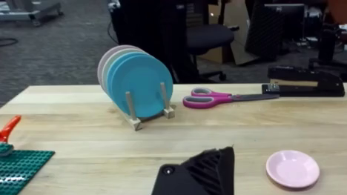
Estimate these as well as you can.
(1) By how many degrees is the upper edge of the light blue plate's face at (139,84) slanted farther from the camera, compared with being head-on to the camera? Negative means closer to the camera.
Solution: -10
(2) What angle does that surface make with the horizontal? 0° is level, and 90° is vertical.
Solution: 80 degrees
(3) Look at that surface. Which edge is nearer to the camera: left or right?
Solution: the left edge
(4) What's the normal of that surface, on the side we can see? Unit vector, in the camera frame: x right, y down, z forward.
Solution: [0.44, 0.20, -0.88]
